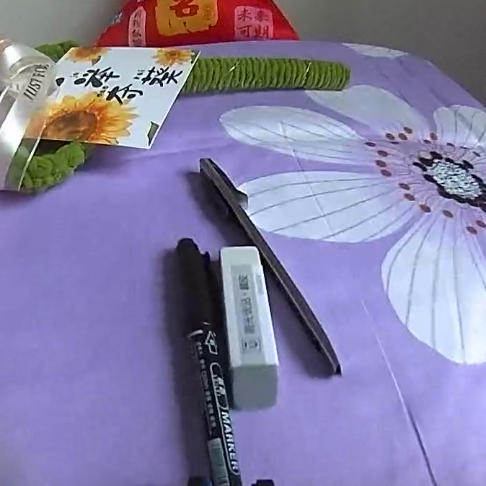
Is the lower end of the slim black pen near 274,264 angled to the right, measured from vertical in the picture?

yes

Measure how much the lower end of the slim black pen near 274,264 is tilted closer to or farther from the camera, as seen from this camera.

closer by 37°

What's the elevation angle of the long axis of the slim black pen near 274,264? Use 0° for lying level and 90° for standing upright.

1°

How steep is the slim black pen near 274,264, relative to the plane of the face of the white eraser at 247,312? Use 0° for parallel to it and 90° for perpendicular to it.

2°

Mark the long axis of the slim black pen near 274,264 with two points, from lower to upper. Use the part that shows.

340,374 and 203,157

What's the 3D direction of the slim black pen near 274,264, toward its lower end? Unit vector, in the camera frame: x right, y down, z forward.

(0.41, 0.67, -0.62)

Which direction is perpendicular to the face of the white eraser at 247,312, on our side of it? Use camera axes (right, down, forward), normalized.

(0.04, -0.72, -0.70)

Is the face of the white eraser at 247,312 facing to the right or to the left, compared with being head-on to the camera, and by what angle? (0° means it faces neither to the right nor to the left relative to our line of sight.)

right by 4°

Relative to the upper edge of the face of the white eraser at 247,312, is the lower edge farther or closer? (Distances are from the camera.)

closer

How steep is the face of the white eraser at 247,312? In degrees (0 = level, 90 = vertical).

1°

